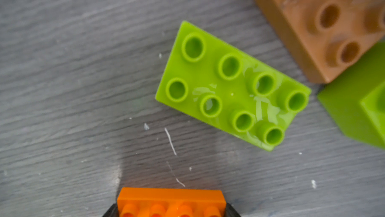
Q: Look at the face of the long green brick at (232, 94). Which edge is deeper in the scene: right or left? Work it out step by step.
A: Normal (right, down, forward): [0.07, 0.18, -0.98]
Result: right
